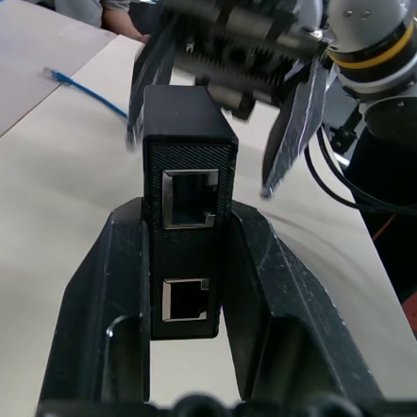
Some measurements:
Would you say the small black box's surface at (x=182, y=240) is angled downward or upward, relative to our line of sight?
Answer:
down
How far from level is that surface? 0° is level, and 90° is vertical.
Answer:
70°
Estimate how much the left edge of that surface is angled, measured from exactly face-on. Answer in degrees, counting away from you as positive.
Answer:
-9
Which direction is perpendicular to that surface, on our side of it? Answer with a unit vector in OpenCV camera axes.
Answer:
x=0.20, y=0.35, z=-0.91
